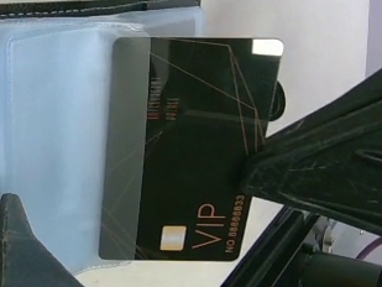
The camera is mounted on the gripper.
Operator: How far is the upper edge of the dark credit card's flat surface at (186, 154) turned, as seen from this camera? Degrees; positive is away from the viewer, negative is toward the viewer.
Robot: -20
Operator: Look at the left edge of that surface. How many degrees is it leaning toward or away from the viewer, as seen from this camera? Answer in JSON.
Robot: {"direction": "toward", "degrees": 16}
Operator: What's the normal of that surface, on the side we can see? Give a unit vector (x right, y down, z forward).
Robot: x=0.27, y=0.31, z=-0.91
